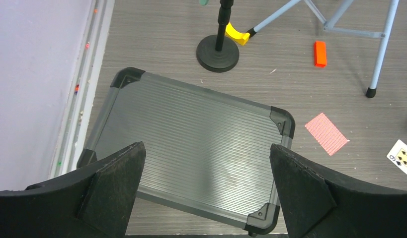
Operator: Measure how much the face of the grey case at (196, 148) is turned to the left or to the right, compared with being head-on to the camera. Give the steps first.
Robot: Normal (right, down, forward): x=0.01, y=-0.26, z=-0.97
Result: 1° to the left.
